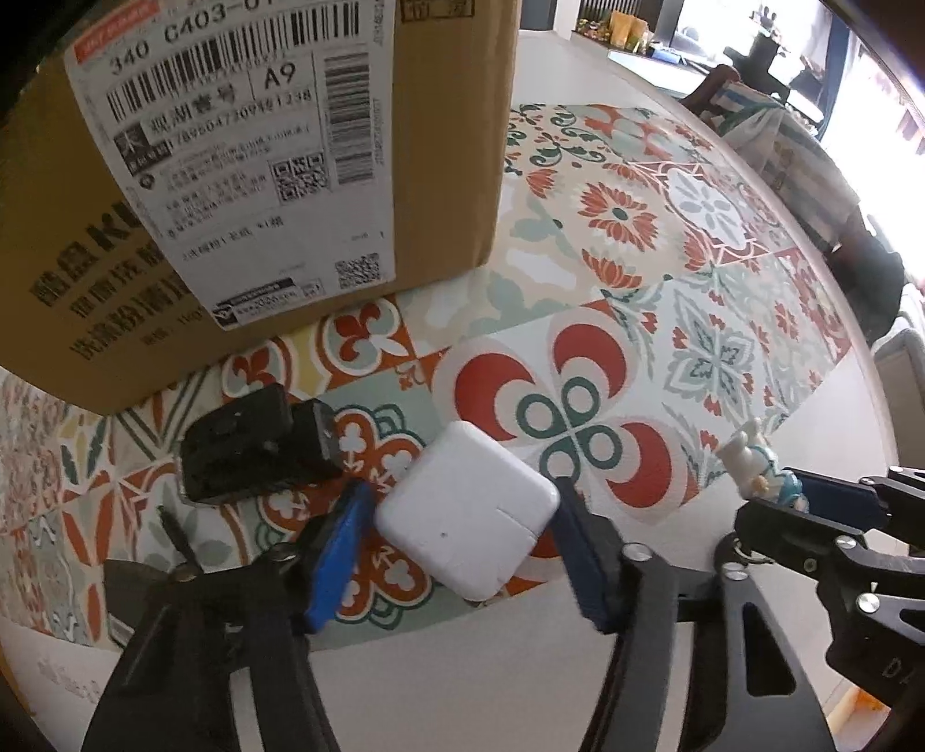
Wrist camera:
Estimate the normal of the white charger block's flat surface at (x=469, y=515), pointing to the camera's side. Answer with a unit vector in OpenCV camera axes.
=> [0.04, -0.37, -0.93]
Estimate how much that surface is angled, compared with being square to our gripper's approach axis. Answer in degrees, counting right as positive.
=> 1
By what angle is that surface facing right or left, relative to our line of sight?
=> 4° right.
